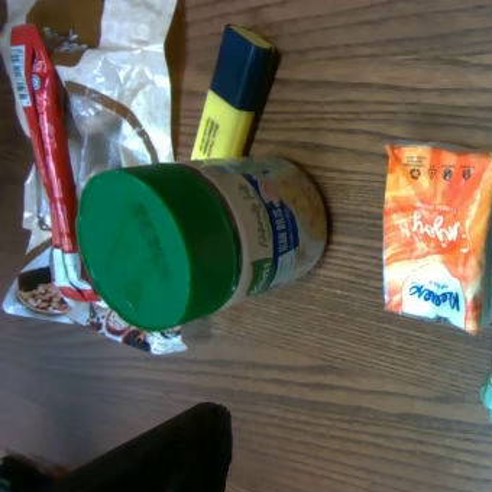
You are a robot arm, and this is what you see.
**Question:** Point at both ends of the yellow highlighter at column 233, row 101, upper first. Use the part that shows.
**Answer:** column 256, row 34 and column 211, row 165

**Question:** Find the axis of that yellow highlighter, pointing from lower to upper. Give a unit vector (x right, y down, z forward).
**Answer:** x=0.29, y=-0.76, z=-0.58

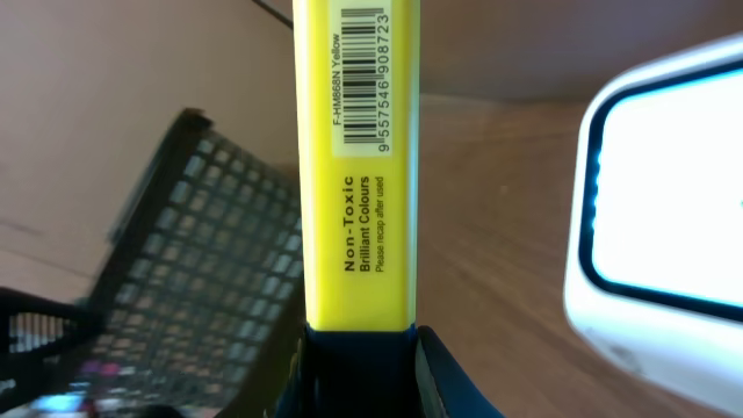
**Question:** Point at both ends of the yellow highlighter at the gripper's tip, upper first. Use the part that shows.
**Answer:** column 356, row 0 and column 356, row 416

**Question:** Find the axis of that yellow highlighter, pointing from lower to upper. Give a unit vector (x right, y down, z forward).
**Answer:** x=0.01, y=-0.99, z=-0.15

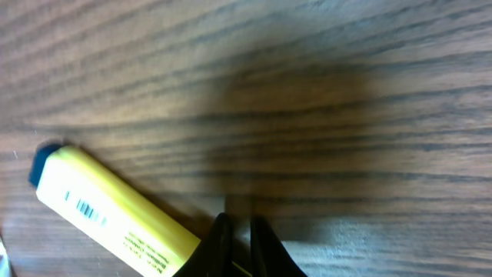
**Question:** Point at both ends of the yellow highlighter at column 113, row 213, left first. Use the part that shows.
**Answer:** column 34, row 152 and column 184, row 266

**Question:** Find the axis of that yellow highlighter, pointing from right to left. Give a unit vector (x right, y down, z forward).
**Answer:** x=-0.82, y=-0.57, z=0.06

